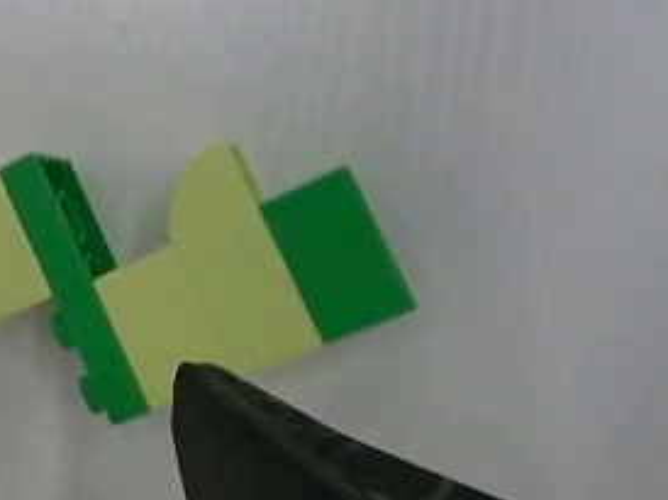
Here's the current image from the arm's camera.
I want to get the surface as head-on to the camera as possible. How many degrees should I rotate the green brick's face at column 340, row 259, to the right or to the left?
turn it 1 deg to the left
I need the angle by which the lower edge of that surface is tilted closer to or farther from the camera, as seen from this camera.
4 deg farther from the camera
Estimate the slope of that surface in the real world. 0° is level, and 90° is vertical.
1 deg
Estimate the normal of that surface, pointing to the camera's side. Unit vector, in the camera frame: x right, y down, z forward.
x=0.01, y=0.05, z=-1.00
